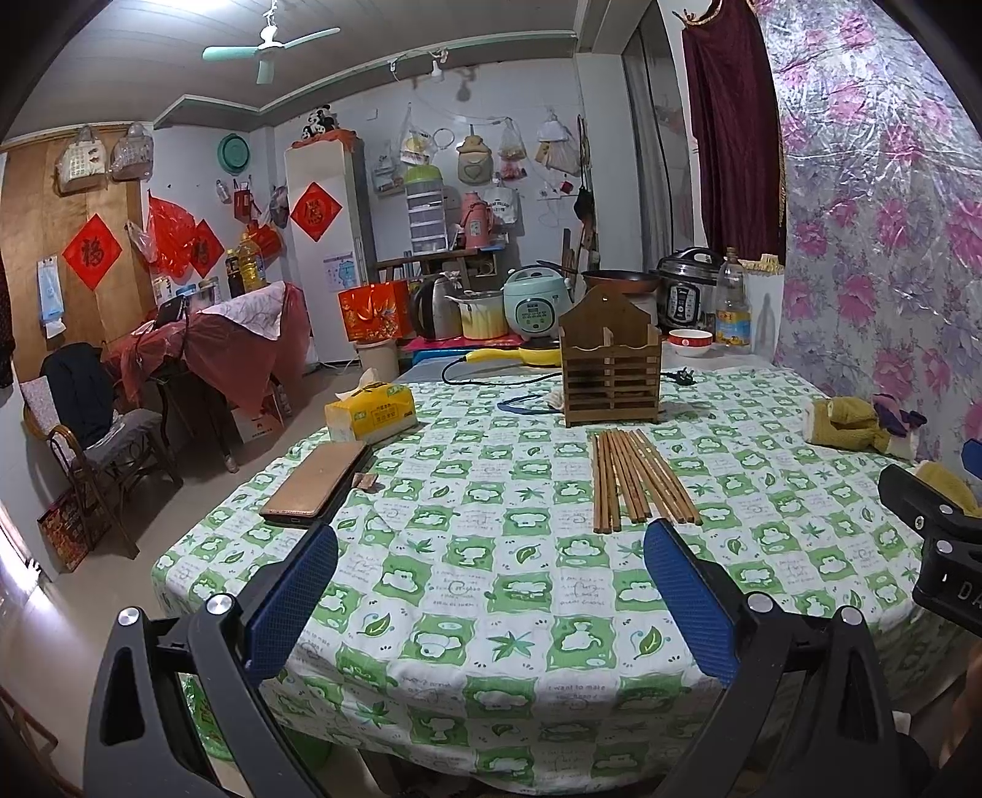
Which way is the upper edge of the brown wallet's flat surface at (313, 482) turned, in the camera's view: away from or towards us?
away from us
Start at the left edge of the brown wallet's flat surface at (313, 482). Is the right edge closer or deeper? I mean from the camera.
closer
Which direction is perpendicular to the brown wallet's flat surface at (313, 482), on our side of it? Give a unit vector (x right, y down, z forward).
[-0.10, -0.93, -0.36]
